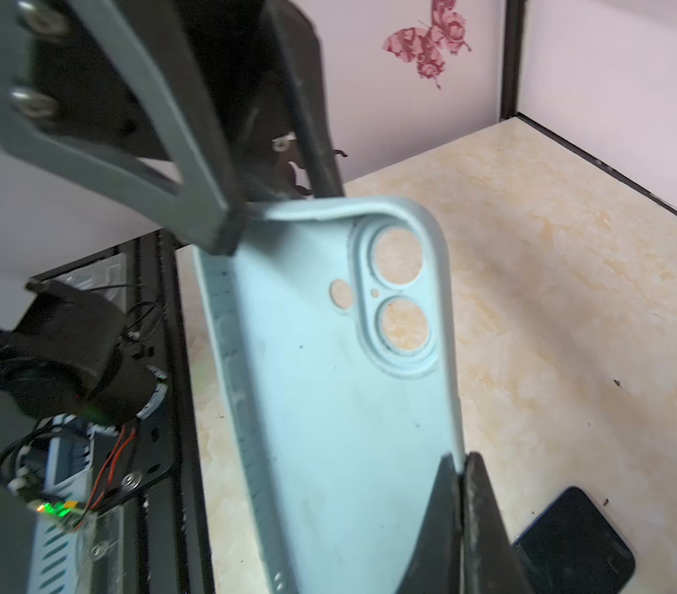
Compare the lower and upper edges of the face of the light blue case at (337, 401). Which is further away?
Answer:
lower
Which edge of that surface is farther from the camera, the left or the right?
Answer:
left
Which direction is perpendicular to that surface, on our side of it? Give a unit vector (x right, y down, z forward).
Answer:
x=-0.56, y=0.28, z=-0.78
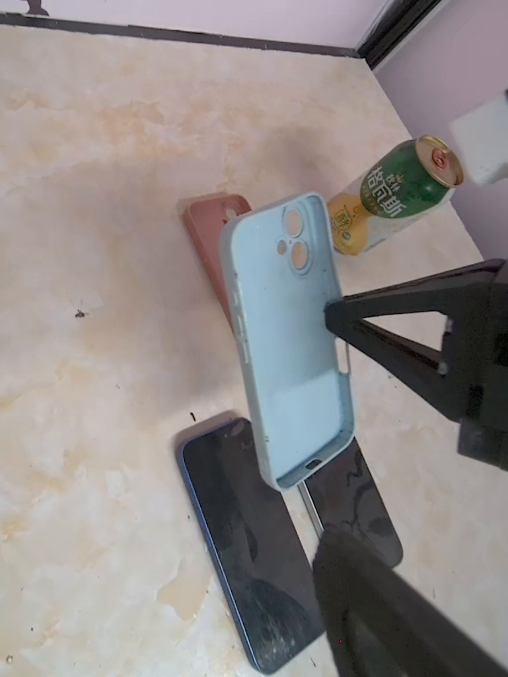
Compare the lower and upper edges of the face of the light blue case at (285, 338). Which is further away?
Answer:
lower
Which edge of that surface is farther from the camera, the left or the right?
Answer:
right
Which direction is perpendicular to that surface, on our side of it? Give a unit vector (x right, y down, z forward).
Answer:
x=0.72, y=0.11, z=-0.68
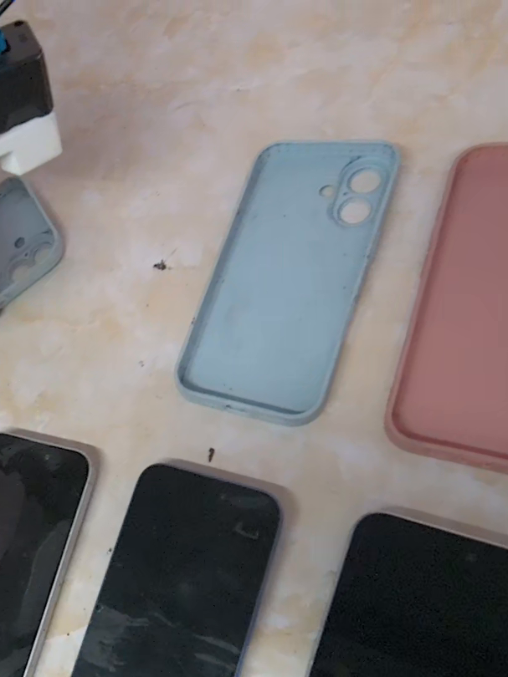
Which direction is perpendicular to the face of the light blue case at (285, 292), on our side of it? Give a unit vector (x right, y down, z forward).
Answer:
x=-0.11, y=-0.52, z=-0.85
